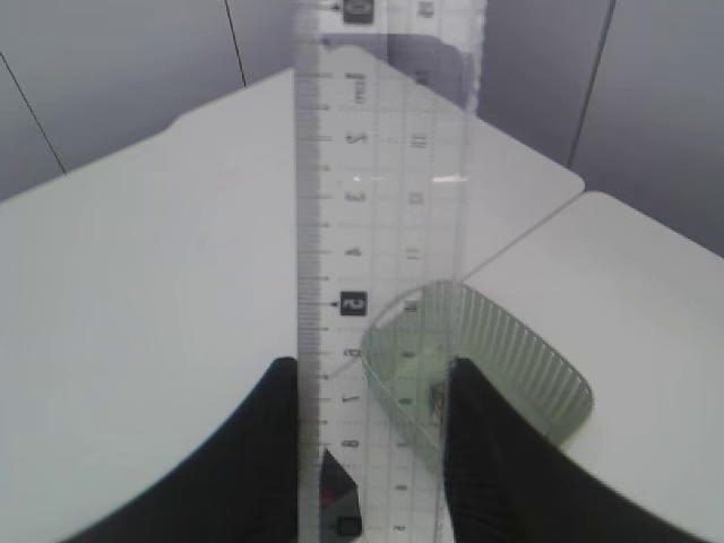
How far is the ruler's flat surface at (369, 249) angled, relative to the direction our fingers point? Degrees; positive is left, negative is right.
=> 1
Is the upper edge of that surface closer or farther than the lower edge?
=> closer
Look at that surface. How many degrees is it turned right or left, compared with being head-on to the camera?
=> left by 1°
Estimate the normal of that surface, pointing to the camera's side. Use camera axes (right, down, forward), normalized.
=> [-0.02, 0.26, -0.97]
